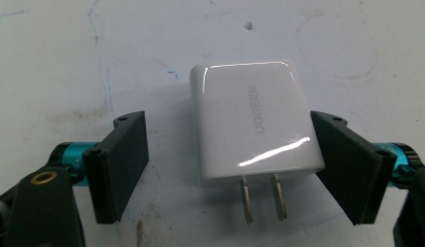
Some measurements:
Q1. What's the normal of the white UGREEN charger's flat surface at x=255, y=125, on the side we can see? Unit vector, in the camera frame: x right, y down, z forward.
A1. [0.08, -0.38, -0.92]

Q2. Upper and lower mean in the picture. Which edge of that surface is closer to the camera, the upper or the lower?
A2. The lower edge

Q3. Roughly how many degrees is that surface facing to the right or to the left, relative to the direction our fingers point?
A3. To the right by 5 deg

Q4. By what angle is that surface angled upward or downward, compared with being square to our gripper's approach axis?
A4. Upward by 40 deg

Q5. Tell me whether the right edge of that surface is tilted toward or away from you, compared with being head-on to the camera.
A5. Away from me

